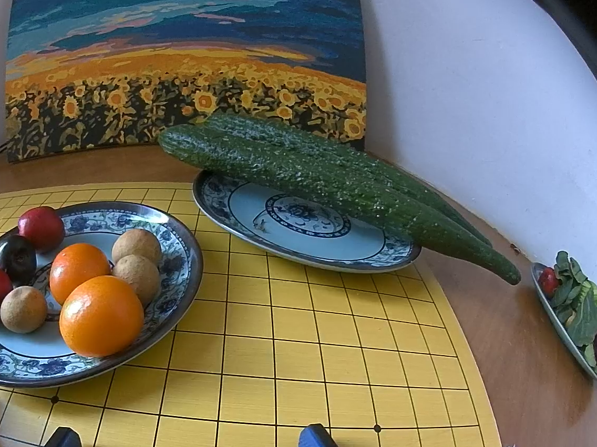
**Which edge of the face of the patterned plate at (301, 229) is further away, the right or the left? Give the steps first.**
Normal (right, down, forward): x=0.22, y=-0.86, z=-0.47
Result: Right.

